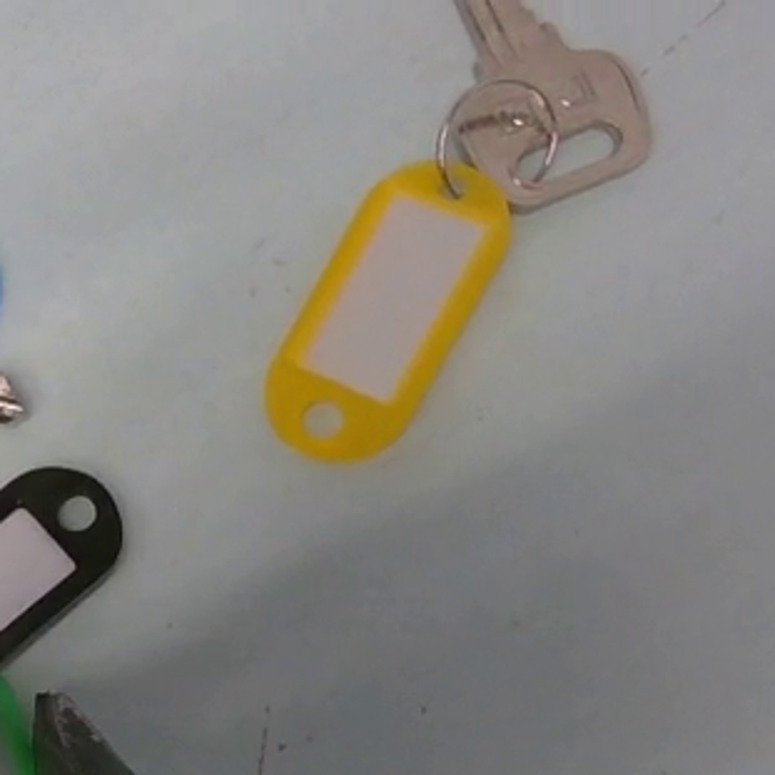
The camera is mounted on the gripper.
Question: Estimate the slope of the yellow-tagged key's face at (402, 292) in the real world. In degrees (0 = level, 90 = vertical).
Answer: 2 deg.

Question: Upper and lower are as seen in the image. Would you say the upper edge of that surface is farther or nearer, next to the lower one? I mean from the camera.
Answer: Farther.

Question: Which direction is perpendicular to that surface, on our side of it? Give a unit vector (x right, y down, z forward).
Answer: (0.12, -0.29, -0.95)

